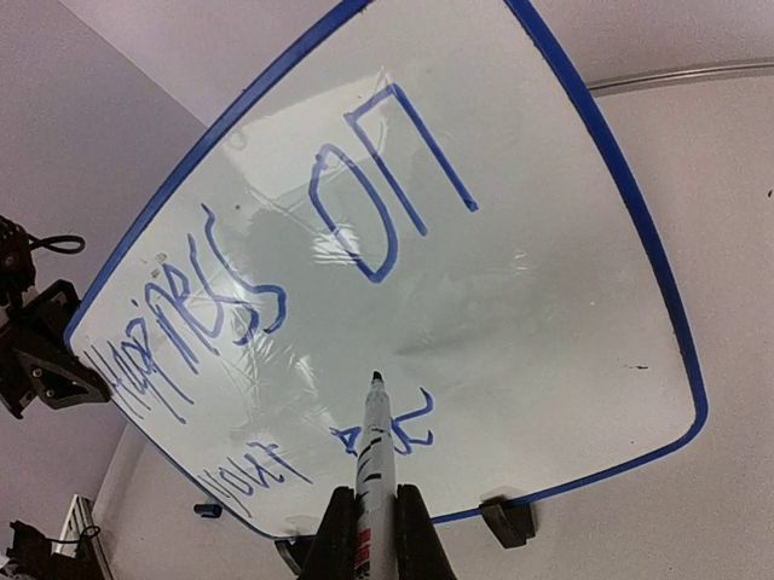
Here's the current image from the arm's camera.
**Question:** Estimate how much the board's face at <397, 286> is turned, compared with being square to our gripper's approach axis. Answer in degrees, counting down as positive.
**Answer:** 3

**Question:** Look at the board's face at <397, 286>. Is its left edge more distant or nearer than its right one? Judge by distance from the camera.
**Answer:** more distant

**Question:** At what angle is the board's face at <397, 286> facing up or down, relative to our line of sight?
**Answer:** down by 29°

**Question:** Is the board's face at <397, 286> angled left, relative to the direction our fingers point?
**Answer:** yes

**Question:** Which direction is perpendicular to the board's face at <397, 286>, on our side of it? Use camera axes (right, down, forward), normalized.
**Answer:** (-0.21, 0.48, -0.85)

